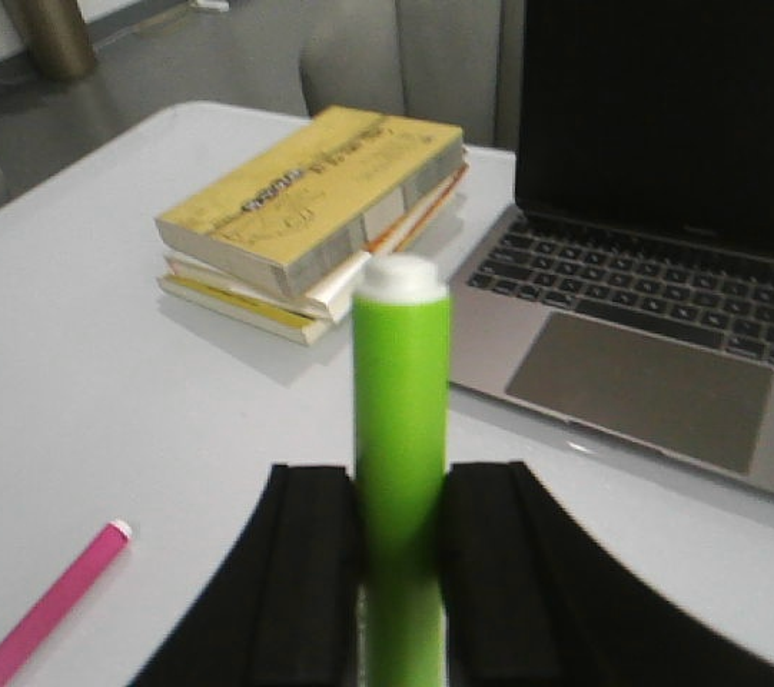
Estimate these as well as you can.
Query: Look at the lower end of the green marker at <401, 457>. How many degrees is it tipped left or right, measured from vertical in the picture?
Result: 0°
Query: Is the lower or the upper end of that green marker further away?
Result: Lower
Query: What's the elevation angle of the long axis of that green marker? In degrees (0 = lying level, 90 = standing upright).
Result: 66°
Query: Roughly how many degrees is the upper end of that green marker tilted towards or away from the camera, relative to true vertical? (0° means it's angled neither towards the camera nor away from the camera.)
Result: Away by 21°
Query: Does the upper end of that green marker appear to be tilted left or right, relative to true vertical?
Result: Right
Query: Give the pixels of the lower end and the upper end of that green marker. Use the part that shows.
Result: <402, 686> and <399, 255>
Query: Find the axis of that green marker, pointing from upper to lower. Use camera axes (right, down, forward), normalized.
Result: x=0.01, y=0.94, z=0.34
